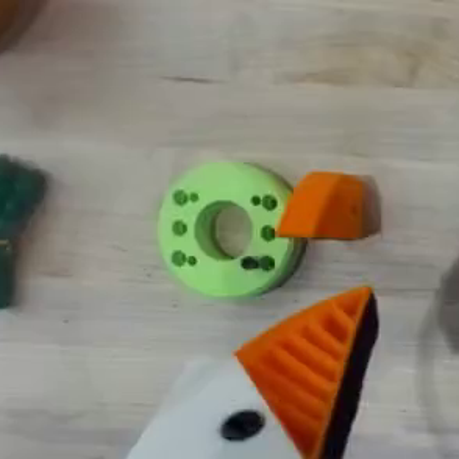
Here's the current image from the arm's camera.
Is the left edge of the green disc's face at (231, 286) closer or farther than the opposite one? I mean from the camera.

Farther.

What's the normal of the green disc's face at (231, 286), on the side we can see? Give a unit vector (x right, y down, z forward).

(-0.48, -0.02, -0.88)

